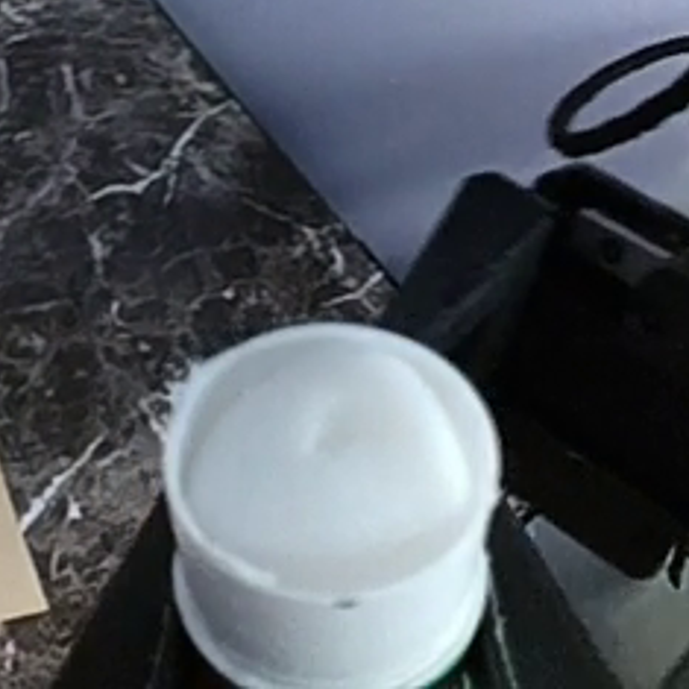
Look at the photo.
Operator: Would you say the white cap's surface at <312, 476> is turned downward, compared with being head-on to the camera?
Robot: no
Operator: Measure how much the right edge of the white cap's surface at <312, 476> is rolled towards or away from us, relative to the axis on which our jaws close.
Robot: away from us by 1°
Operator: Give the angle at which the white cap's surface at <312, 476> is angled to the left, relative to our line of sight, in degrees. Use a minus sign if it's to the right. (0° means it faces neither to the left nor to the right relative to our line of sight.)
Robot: 0
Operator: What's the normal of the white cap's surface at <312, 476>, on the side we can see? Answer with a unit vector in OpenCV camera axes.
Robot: (0.02, -0.37, -0.93)
